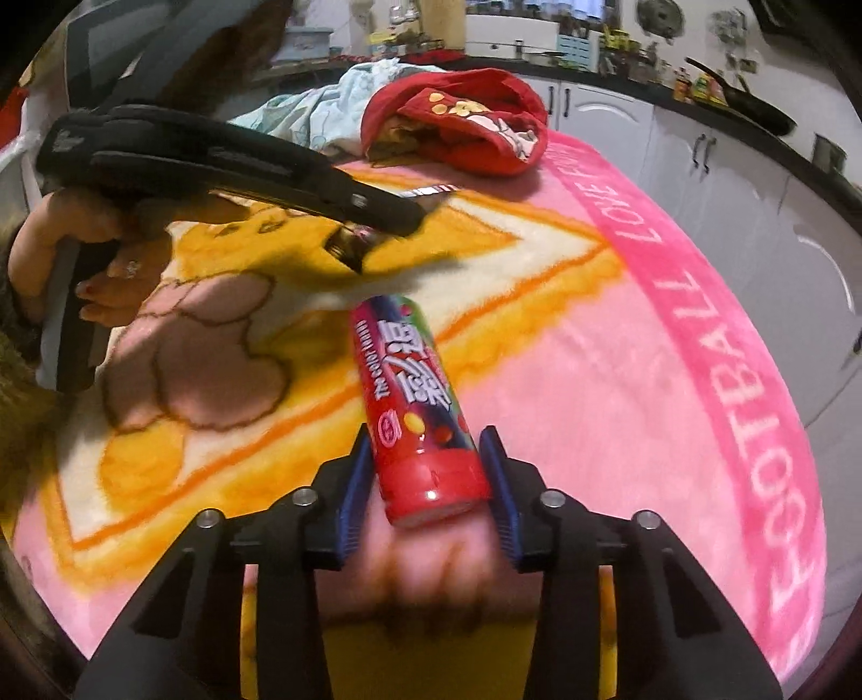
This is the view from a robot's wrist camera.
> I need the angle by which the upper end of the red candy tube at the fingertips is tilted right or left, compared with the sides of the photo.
18 deg left
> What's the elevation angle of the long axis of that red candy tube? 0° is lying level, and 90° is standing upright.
3 deg
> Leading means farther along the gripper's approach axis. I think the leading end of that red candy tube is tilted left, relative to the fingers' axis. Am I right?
yes
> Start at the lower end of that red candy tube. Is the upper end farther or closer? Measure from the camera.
farther
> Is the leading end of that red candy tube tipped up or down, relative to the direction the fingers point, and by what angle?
37 deg up
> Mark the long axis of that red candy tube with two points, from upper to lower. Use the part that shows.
(375, 296) and (448, 516)
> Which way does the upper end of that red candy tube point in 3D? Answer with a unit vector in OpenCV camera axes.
[-0.31, -0.74, 0.59]
